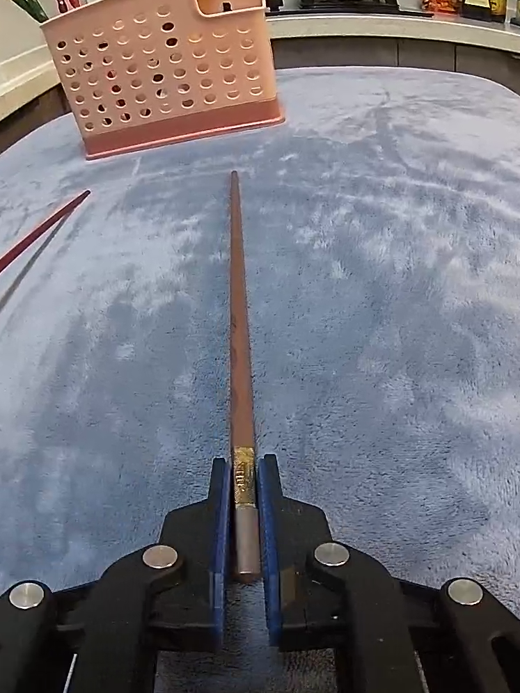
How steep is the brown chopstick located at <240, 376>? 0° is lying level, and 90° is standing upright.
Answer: 2°
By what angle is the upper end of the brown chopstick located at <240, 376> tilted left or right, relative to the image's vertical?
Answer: Left by 2°
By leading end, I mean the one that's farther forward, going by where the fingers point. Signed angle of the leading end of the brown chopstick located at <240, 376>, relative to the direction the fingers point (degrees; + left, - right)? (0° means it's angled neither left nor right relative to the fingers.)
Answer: 2
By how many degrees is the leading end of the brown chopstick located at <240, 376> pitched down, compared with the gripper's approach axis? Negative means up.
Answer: -33
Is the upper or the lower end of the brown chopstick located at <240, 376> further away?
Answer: Upper
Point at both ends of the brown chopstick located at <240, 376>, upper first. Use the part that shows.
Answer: <234, 171> and <248, 582>
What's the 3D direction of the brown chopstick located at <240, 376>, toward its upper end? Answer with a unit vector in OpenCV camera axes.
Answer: (-0.06, -0.71, 0.70)
